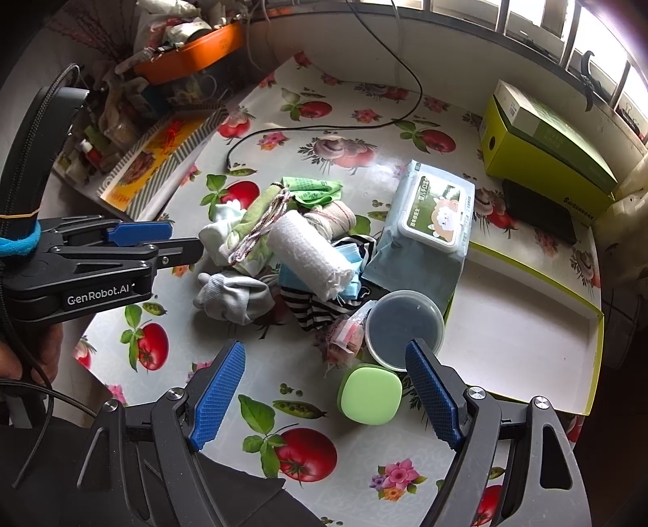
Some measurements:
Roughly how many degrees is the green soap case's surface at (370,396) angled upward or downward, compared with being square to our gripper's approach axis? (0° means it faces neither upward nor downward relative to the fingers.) 37° up.
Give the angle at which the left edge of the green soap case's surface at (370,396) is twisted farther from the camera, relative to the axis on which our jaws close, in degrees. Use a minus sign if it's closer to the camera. 6
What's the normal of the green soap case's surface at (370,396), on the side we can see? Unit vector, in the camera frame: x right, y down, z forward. [-0.10, -0.42, -0.90]
